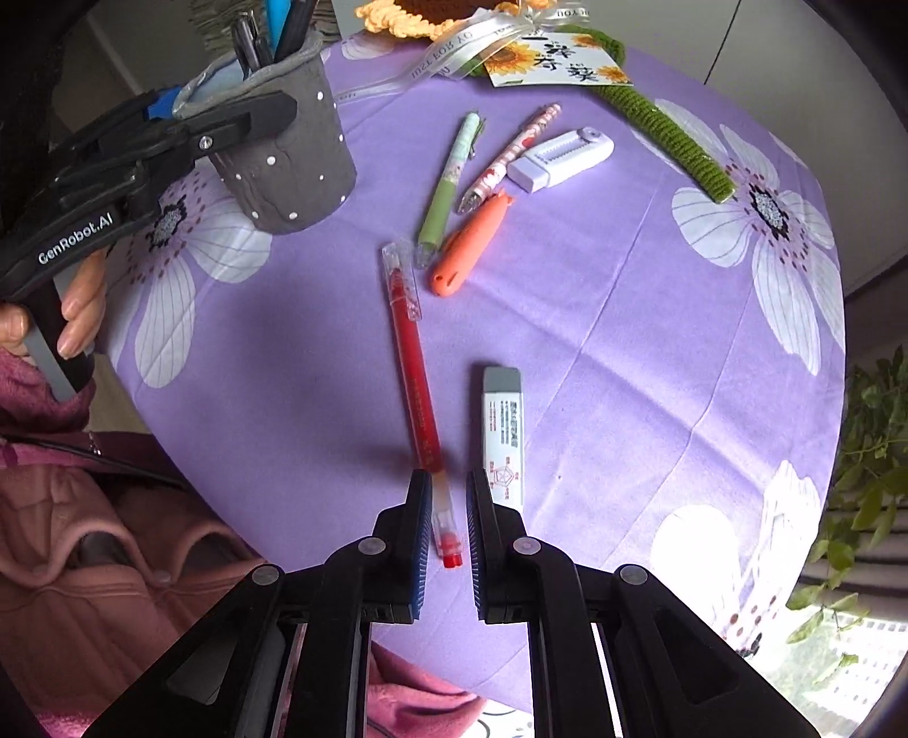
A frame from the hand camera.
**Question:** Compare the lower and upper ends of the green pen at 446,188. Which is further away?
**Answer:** upper

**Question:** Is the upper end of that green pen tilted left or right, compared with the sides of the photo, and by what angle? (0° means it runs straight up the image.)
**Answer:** right by 19°

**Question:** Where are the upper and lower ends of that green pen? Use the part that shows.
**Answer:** 475,111 and 420,267

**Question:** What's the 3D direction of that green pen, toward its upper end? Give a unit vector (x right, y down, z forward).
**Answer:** (0.22, -0.95, 0.24)

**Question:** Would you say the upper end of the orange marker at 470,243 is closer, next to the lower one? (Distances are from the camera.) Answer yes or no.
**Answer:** no

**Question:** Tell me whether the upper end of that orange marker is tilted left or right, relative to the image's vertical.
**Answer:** right

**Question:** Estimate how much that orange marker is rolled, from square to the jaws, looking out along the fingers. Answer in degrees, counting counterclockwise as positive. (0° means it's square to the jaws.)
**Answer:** -31

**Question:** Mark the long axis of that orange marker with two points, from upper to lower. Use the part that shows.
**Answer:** 504,192 and 436,294

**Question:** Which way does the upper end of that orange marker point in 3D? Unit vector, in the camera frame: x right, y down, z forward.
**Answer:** (0.48, -0.85, 0.23)

